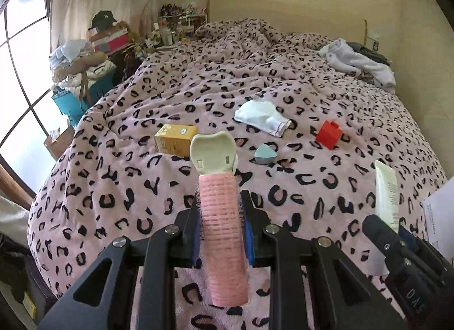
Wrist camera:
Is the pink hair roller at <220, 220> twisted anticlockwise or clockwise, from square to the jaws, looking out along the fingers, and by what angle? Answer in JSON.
{"direction": "anticlockwise", "degrees": 7}
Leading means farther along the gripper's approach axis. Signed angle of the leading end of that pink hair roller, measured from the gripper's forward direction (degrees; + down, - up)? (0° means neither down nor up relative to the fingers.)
-55
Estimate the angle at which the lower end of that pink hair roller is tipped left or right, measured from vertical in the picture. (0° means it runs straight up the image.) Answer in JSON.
{"direction": "right", "degrees": 6}
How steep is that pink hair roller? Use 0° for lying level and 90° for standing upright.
22°.
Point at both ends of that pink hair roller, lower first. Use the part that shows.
<230, 307> and <212, 132>
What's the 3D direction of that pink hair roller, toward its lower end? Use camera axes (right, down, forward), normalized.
x=0.11, y=0.96, z=-0.25
